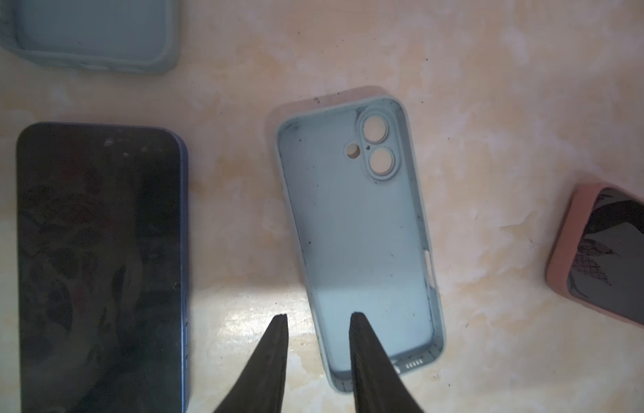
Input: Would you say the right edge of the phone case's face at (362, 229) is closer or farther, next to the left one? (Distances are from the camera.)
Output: farther
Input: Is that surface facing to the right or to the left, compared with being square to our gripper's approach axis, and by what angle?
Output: right by 8°
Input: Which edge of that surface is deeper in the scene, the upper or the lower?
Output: lower
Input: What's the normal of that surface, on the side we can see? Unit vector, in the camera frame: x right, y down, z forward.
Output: [0.16, 0.10, -0.98]
